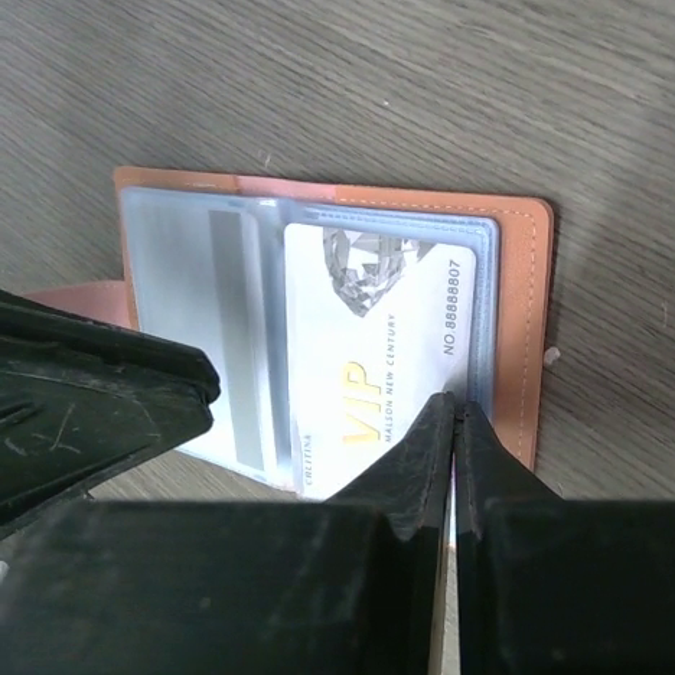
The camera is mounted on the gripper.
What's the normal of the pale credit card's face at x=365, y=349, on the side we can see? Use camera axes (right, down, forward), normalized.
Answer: [-0.56, 0.27, -0.78]
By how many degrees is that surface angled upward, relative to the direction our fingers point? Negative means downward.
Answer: 33
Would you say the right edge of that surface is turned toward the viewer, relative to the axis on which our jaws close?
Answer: Yes.
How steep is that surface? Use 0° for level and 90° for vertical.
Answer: 4 degrees.
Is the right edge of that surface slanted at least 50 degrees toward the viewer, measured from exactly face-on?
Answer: No.
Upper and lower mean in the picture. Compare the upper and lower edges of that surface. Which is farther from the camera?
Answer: Lower.
